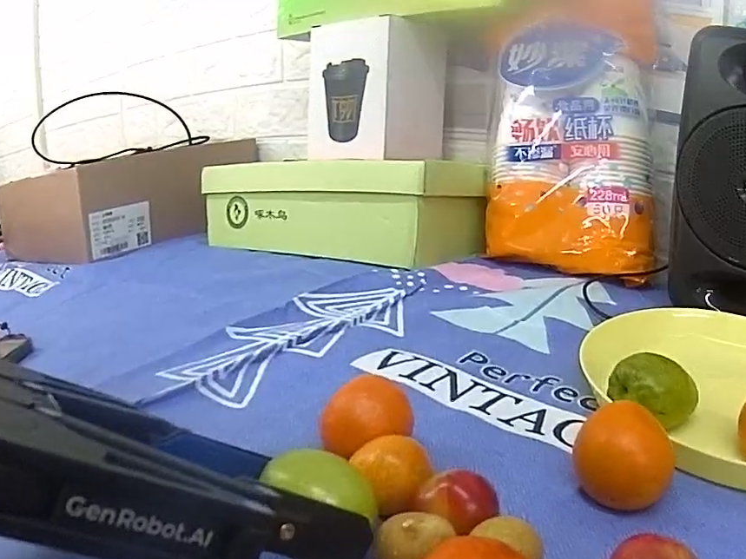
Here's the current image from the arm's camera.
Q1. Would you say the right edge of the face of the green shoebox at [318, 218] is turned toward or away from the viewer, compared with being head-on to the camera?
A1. toward

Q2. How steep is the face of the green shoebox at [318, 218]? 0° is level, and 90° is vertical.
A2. 85 degrees

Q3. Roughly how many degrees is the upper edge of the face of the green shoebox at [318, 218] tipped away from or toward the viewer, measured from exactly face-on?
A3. 8 degrees toward

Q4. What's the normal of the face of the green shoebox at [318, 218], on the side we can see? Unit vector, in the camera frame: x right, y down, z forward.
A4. [-0.64, 0.16, -0.75]

